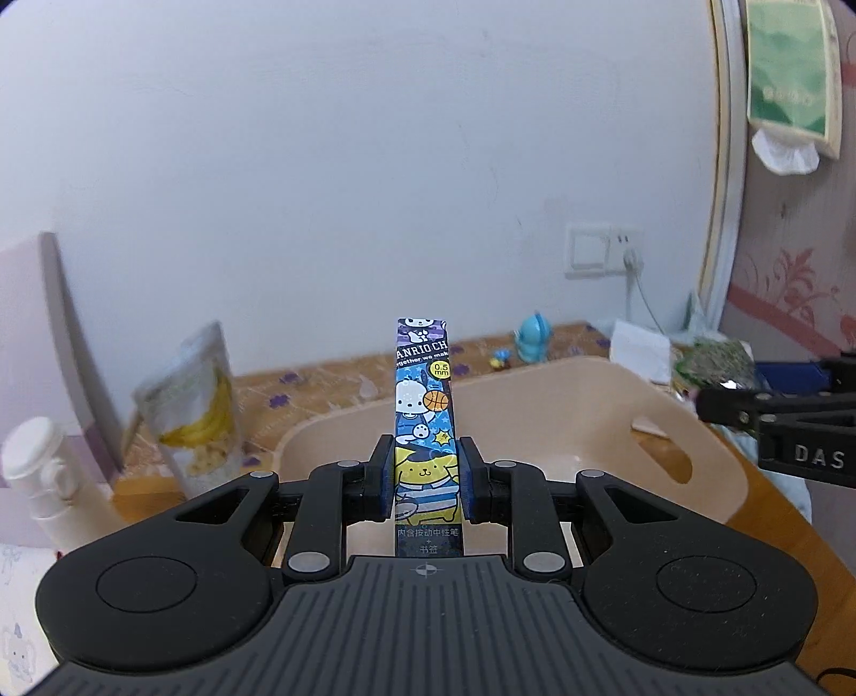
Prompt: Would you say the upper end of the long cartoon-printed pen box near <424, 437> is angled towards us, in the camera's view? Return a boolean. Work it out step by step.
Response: Ends: upper <419, 317>; lower <429, 557>
Axis, lower to upper (right, down, forward): [-0.04, -0.74, 0.67]
Result: False

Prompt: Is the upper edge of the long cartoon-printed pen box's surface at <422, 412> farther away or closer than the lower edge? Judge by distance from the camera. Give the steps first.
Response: Normal (right, down, forward): [0.02, -0.68, -0.73]
Result: Farther away.

